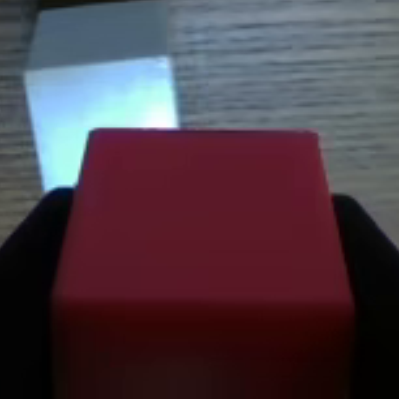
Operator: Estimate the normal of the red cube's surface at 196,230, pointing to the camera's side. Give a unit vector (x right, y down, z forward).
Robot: (0.02, -0.74, -0.67)
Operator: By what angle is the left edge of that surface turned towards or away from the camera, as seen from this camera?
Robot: Towards by 2°.
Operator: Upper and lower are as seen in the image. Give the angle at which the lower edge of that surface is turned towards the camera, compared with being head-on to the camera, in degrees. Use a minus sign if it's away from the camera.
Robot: 46
